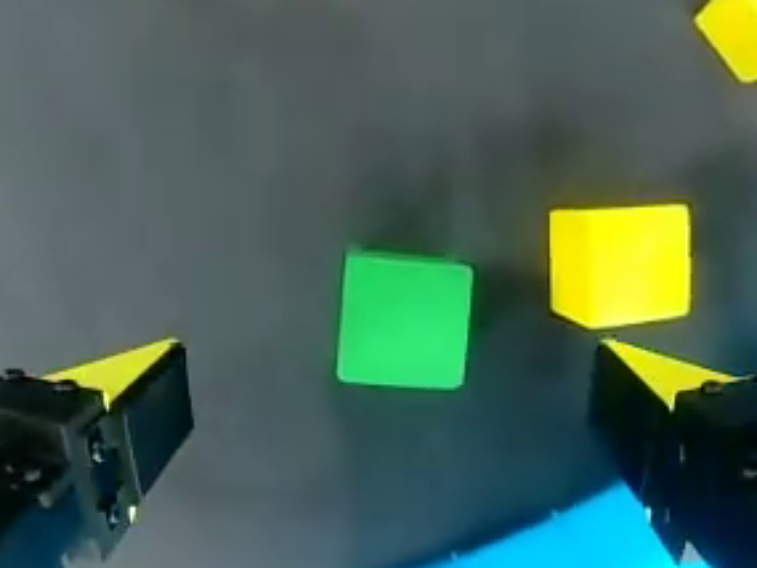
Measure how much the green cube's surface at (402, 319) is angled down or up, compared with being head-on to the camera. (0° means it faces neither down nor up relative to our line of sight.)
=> down by 10 degrees
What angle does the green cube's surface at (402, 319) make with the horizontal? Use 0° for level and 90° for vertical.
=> 0 degrees
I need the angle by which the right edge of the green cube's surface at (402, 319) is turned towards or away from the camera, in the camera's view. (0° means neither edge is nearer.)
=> away by 2 degrees
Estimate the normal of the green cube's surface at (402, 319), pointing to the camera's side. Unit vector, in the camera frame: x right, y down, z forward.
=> [0.00, 0.11, -0.99]
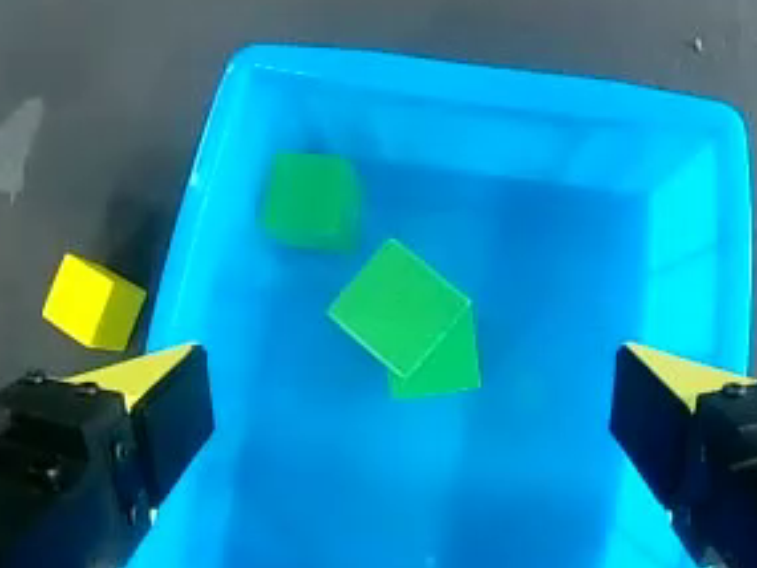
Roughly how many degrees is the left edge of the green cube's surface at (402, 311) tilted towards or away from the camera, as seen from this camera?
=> away by 5 degrees
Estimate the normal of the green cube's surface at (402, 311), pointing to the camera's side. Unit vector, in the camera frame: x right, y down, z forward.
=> [-0.13, -0.17, -0.98]
